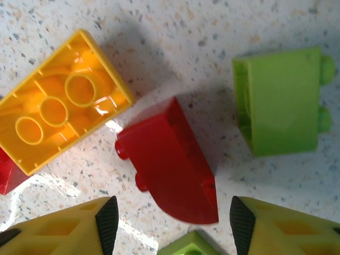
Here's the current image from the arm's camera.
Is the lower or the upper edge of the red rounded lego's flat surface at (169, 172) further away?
Lower
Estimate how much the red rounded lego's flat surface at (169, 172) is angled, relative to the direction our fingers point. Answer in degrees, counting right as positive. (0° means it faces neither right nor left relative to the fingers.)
-6
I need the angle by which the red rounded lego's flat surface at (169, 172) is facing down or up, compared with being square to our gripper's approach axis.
Up by 8 deg
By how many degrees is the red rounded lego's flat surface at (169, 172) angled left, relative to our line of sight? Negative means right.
7
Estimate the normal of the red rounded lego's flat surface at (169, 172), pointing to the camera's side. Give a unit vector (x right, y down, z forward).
x=-0.11, y=0.31, z=-0.95
